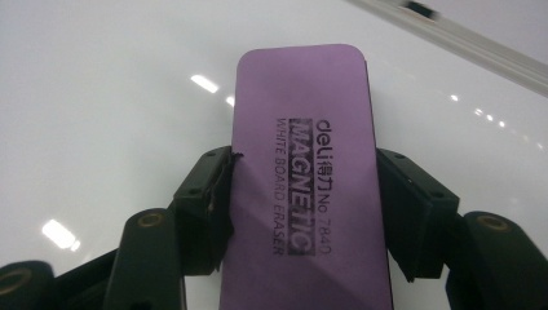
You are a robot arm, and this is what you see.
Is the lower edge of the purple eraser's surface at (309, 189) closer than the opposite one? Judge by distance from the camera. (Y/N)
Y
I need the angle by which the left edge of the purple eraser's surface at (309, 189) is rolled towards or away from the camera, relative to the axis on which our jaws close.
away by 7°
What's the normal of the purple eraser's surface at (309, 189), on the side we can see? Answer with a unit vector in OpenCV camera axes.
(-0.11, -0.30, -0.95)
